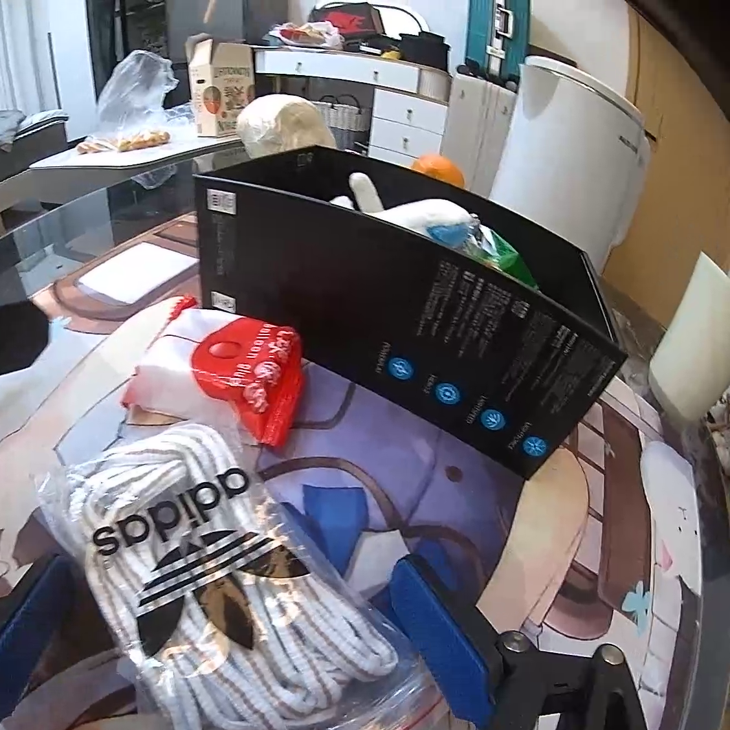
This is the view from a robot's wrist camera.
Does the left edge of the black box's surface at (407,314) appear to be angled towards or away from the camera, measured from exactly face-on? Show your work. Normal (right, down, forward): x=-0.37, y=0.52, z=-0.77
Result: away from the camera
